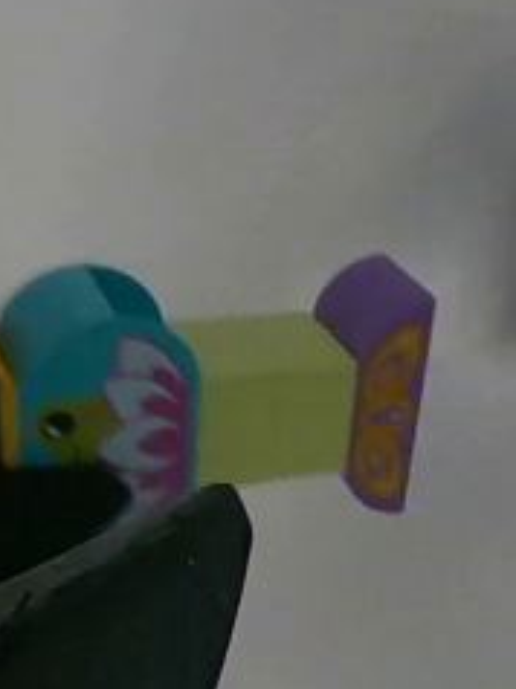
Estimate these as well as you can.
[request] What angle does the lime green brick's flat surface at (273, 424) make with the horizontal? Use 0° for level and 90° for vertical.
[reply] 55°.
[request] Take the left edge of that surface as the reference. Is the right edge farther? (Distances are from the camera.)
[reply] Yes.
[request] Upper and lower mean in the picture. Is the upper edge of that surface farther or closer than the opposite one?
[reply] Closer.
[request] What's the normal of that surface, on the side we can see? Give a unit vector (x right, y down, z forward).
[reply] [0.20, 0.45, -0.87]
